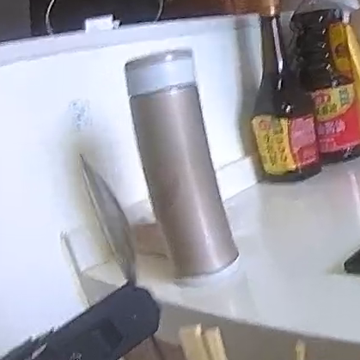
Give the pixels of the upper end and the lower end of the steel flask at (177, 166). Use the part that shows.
(153, 53) and (213, 275)
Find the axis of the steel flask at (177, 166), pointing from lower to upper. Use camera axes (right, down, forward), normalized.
[-0.28, -0.95, -0.16]
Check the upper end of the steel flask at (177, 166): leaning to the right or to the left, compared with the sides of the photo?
left
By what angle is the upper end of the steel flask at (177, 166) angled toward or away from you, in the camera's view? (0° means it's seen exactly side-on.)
toward by 8 degrees
